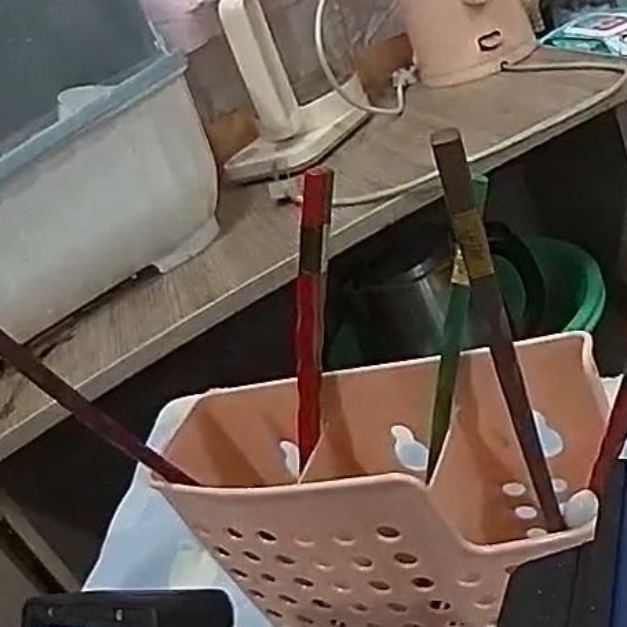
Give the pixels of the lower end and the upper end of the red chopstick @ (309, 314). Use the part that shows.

(309, 463) and (316, 165)

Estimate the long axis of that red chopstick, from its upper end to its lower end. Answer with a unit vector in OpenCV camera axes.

[-0.03, 0.92, 0.39]

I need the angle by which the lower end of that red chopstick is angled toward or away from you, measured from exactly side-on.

24° away

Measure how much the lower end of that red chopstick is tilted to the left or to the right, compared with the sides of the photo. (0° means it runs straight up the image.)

1° left

